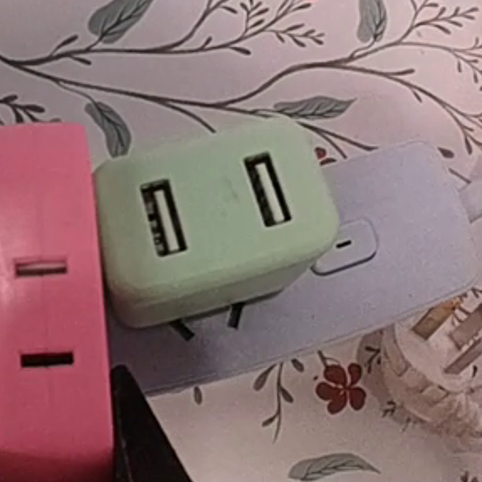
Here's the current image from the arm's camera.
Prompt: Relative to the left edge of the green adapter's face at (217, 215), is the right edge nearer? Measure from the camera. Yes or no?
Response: no

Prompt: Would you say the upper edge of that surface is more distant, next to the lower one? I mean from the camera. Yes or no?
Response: yes

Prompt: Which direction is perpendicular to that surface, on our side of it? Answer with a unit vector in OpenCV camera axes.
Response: (0.20, -0.20, -0.96)

